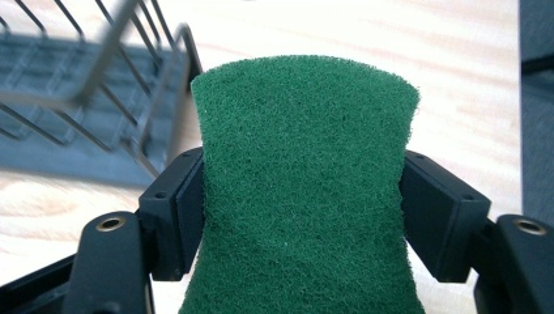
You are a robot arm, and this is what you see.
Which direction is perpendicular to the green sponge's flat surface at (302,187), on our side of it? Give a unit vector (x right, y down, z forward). x=-0.02, y=-0.12, z=-0.99
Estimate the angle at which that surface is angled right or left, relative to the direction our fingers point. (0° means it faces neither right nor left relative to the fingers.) 2 deg left
